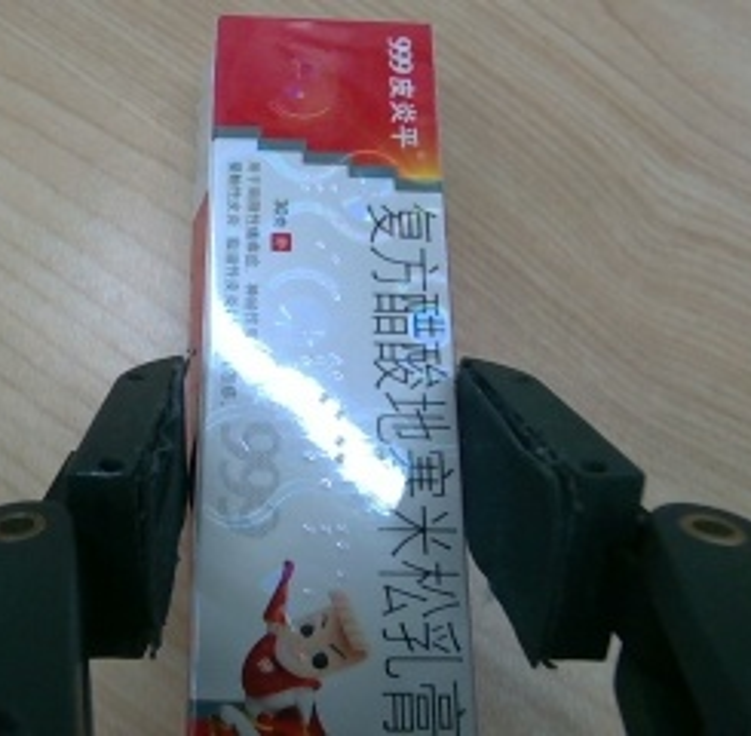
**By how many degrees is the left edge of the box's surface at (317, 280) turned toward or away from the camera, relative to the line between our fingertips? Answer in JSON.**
{"direction": "toward", "degrees": 2}

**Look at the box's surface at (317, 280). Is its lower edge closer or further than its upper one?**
Closer

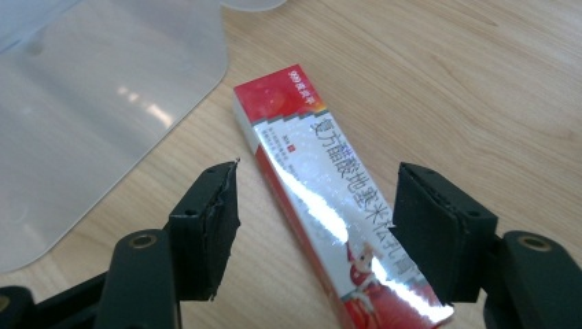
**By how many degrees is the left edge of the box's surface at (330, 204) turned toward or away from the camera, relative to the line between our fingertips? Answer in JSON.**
{"direction": "none", "degrees": 0}

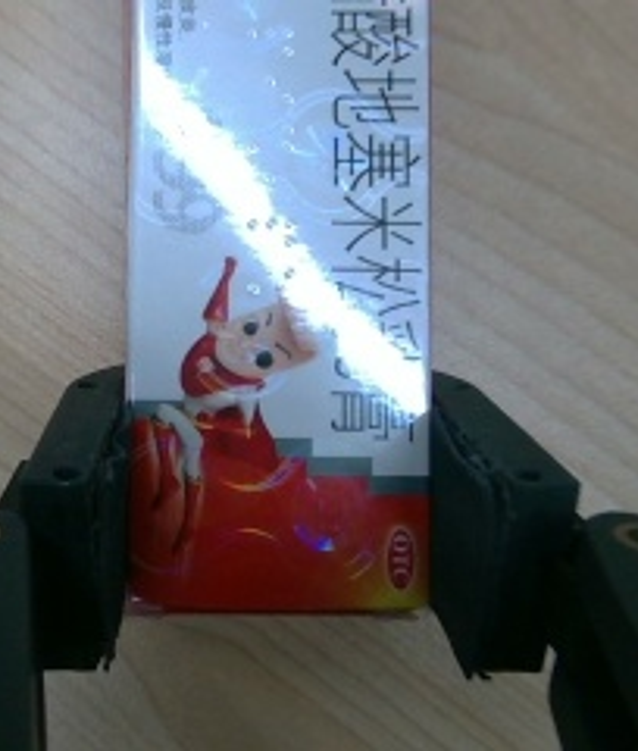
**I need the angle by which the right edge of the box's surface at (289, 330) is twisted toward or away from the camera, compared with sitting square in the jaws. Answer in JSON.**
{"direction": "toward", "degrees": 2}

